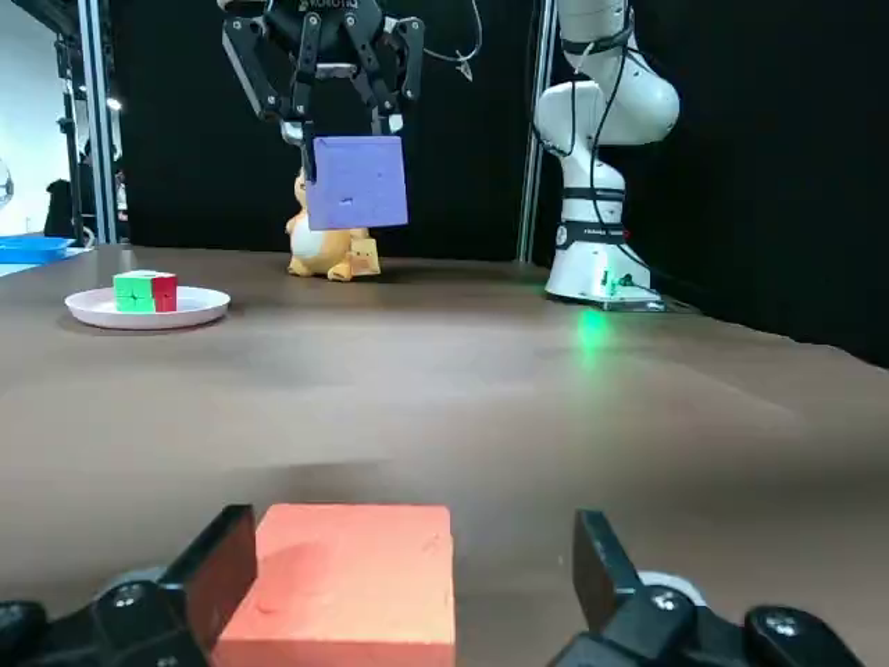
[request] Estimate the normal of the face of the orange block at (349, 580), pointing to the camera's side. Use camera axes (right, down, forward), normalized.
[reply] (0.02, -0.97, -0.23)
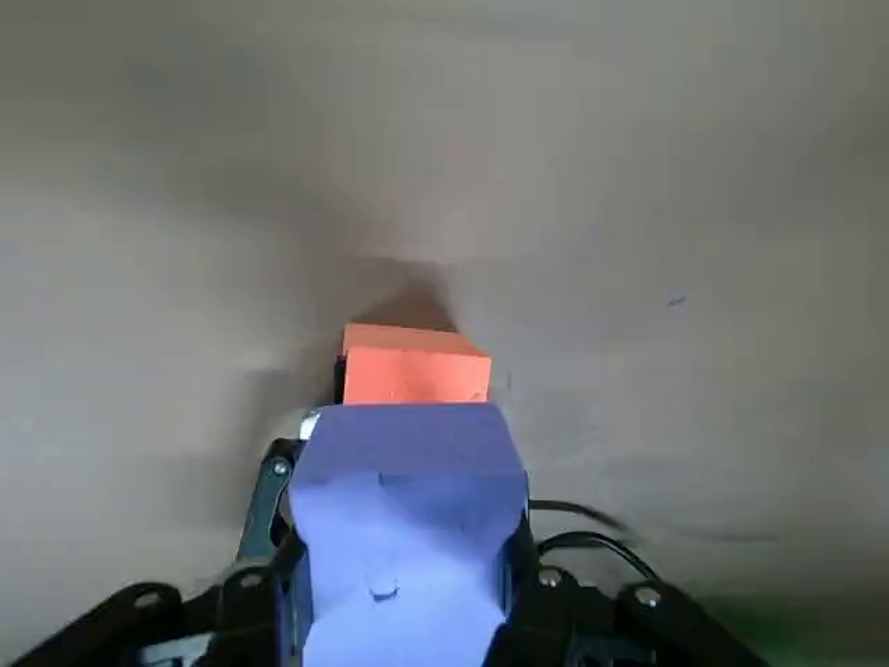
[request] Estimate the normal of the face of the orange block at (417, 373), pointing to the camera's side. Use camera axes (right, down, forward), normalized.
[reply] (0.19, 0.09, -0.98)
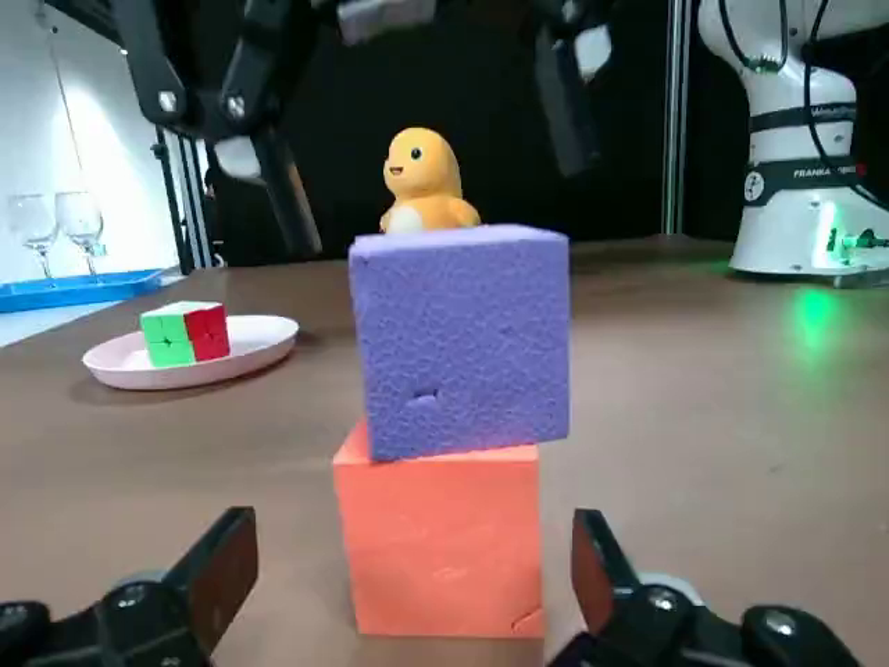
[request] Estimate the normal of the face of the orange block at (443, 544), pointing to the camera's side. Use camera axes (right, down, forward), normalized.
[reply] (-0.06, 0.31, -0.95)
